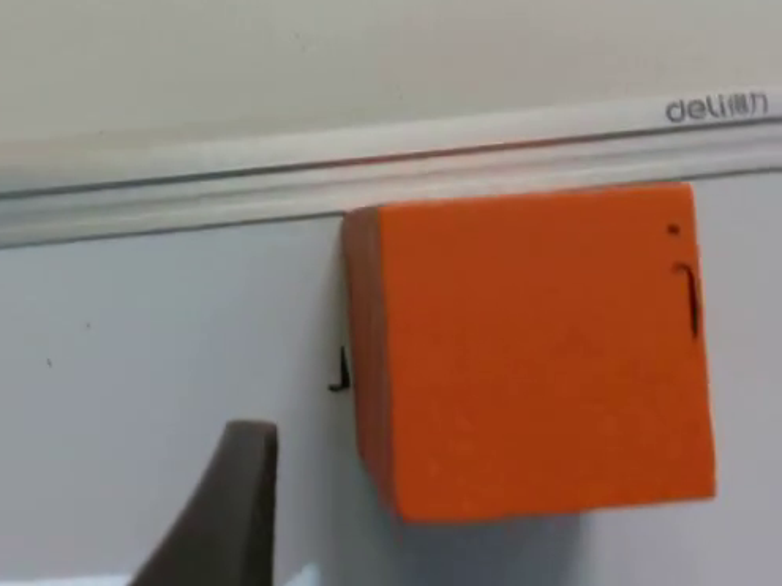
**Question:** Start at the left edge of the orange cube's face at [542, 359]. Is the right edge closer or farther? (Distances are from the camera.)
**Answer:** farther

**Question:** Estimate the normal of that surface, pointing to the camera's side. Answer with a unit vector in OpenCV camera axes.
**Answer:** (0.15, -0.03, -0.99)

